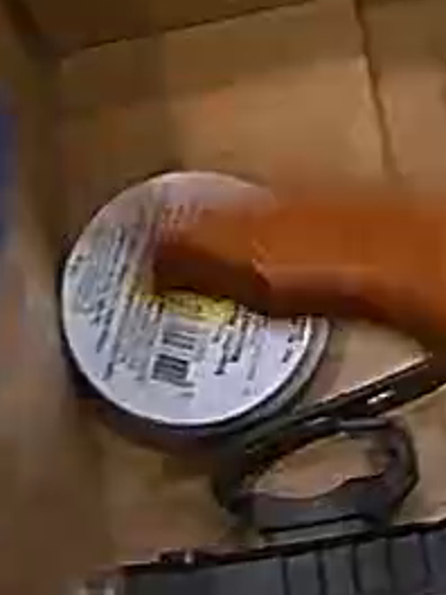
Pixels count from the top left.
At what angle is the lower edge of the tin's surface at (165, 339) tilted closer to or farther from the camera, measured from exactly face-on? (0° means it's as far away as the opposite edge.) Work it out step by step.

Normal (right, down, forward): (-0.16, -0.18, -0.97)
Result: closer by 9 degrees

